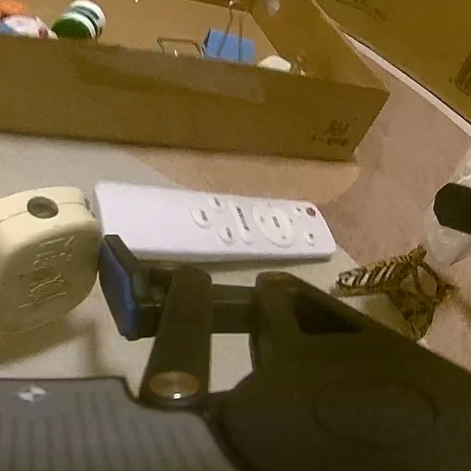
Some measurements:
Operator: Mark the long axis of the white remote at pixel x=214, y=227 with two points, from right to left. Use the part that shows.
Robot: x=337, y=233 and x=90, y=218
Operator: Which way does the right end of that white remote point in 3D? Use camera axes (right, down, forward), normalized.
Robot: x=0.79, y=0.05, z=0.61
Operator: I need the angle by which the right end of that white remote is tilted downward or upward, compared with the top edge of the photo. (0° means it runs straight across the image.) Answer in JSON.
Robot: {"direction": "down", "degrees": 3}
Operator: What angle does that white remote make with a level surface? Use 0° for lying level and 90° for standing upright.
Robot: 6°.
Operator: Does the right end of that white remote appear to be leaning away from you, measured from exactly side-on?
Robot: Yep.
